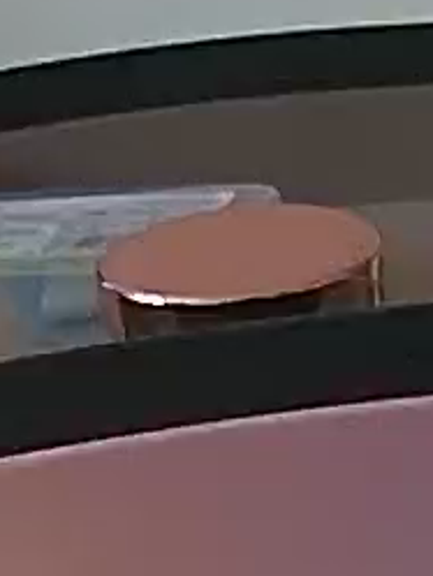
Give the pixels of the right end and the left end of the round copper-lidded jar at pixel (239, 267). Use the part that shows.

(379, 247) and (99, 291)

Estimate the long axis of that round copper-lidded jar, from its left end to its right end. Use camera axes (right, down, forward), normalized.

[0.98, -0.15, 0.09]

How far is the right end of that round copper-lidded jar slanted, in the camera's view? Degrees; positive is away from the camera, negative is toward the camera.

6

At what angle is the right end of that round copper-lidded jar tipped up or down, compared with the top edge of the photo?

Up by 9 degrees.

